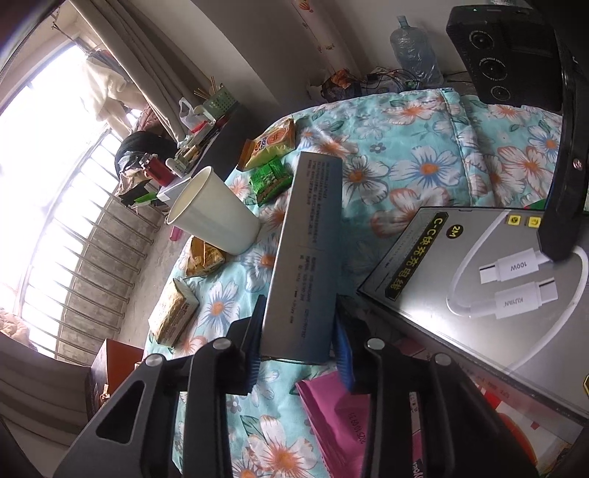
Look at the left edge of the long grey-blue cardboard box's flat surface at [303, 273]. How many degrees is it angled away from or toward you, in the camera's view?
Toward me by 8 degrees.
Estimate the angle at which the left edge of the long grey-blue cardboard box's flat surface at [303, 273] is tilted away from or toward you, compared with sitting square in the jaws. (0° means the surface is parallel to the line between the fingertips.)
Toward me by 4 degrees.
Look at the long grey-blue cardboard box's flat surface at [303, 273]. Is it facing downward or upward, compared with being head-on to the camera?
Upward.
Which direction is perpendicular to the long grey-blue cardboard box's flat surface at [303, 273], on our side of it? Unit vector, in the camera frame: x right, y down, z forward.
[0.09, -0.45, -0.89]
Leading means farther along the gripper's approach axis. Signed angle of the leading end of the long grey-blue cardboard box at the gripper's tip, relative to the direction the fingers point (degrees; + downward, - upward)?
-49
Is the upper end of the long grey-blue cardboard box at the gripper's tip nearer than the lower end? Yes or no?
No.
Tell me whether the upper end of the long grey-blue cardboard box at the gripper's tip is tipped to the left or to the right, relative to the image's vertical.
To the right.
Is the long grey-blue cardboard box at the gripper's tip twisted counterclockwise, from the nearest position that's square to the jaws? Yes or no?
No.
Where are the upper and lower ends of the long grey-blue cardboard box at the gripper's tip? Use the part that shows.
[321, 153] and [291, 364]
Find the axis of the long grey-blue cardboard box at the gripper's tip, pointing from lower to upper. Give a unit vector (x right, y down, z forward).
[0.15, -0.87, 0.46]
